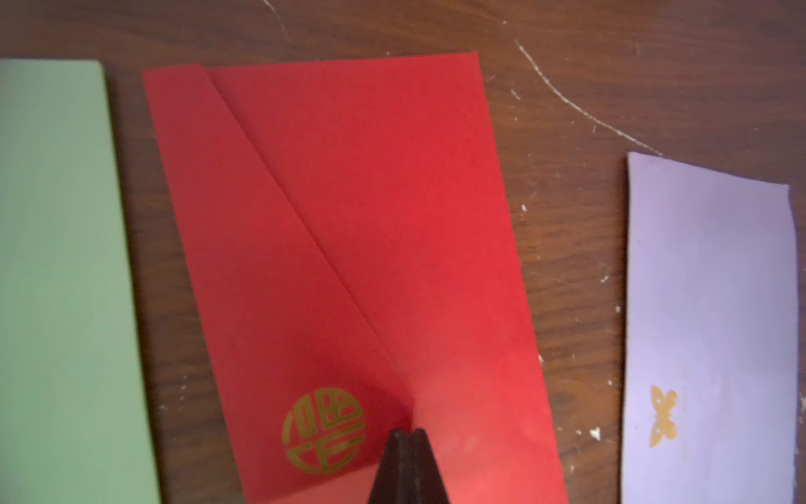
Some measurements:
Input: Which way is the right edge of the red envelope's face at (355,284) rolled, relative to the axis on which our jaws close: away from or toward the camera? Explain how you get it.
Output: Normal (right, down, forward): x=0.24, y=-0.12, z=-0.96
Line between the fingertips: x=1.00, y=0.00, z=-0.01
Result: away
